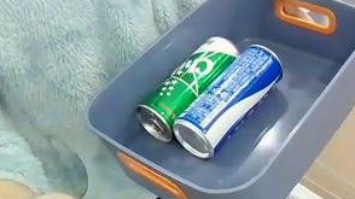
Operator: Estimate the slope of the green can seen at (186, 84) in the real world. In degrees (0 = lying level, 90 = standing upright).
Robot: 4 degrees.
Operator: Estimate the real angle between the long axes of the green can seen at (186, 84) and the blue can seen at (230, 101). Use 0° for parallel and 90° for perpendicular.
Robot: 2 degrees.
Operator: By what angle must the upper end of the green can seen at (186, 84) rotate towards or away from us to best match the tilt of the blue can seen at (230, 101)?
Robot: 0 degrees.
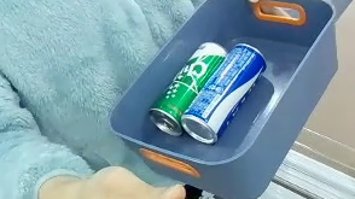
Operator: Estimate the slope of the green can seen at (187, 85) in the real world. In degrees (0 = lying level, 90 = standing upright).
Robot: 3 degrees.
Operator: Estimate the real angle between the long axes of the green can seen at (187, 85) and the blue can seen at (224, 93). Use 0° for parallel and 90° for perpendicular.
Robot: 0 degrees.
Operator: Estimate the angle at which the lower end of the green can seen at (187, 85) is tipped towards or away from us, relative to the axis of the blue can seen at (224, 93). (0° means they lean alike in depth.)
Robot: 0 degrees.
